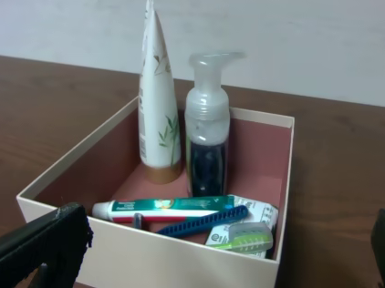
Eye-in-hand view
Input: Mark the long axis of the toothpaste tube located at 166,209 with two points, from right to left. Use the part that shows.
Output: 234,206 and 92,212
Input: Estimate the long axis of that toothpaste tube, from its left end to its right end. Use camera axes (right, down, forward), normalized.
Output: (0.98, -0.06, -0.18)
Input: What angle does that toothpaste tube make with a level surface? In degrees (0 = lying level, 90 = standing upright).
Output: 8 deg
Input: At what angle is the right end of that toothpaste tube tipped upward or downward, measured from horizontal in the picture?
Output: 3 deg up
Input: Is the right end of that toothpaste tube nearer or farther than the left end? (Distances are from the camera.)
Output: nearer
